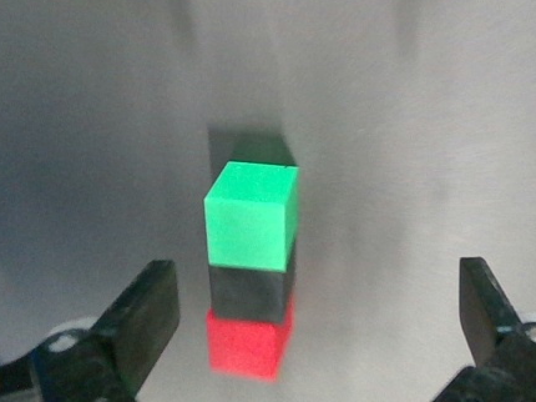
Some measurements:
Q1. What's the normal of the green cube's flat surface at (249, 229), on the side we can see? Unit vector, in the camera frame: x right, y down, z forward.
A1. x=-0.14, y=0.52, z=-0.84

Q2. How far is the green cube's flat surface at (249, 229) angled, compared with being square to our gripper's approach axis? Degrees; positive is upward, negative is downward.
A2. -15

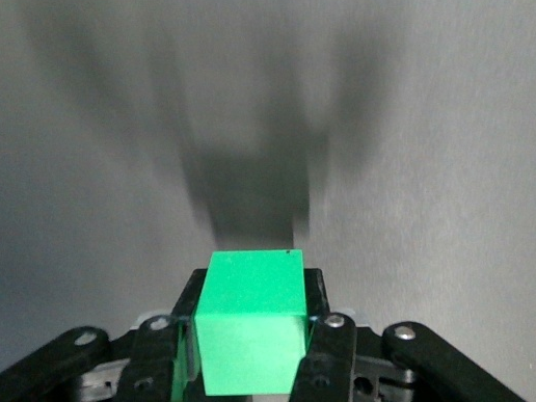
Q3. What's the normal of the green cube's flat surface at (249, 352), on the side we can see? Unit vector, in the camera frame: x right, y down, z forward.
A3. x=-0.05, y=0.35, z=-0.94

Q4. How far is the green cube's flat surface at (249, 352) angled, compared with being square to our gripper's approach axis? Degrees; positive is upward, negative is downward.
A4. -9

